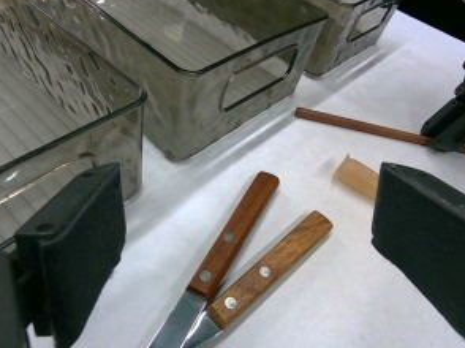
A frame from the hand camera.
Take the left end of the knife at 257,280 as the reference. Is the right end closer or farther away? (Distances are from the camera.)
Farther away.
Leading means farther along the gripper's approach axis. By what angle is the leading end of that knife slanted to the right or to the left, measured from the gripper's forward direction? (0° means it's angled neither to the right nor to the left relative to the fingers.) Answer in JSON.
{"direction": "right", "degrees": 48}
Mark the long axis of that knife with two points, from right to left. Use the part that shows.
325,218 and 184,347
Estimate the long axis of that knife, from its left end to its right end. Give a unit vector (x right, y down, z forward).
(0.71, -0.45, 0.55)
